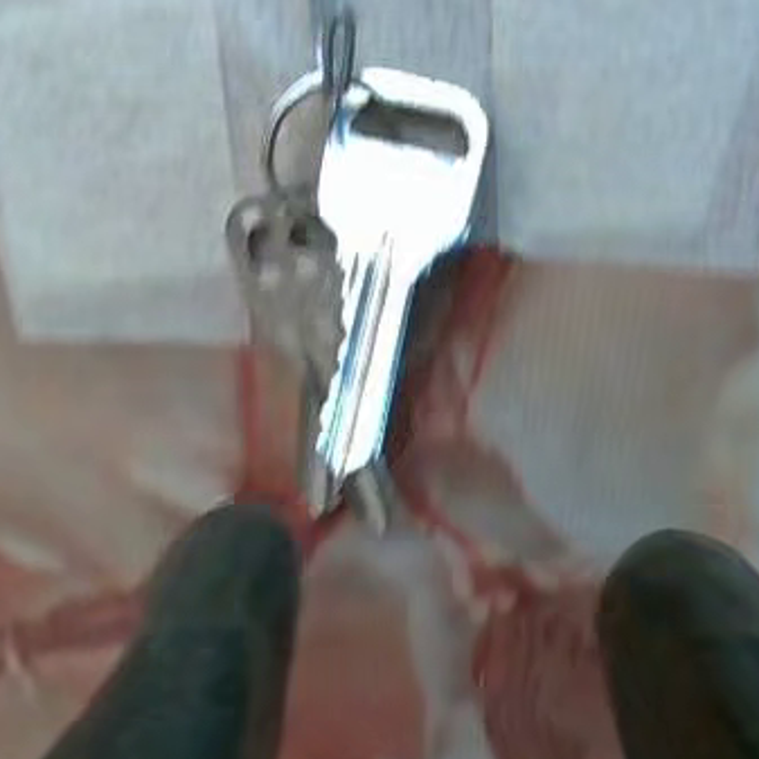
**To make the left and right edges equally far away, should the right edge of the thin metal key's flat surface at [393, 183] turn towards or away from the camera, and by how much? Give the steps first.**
Normal (right, down, forward): [-0.06, -0.03, -1.00]
Result: turn it 3° away from the camera

